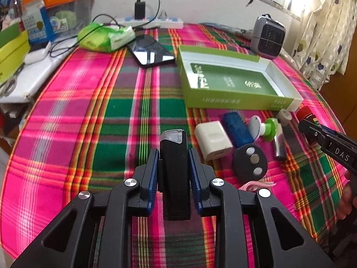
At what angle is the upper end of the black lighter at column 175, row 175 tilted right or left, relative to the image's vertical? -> left by 3 deg
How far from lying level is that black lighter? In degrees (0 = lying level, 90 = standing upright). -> 14 deg
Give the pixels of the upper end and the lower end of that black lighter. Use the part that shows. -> column 173, row 129 and column 177, row 220
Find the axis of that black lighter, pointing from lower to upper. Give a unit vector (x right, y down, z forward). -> (-0.06, -0.94, 0.34)
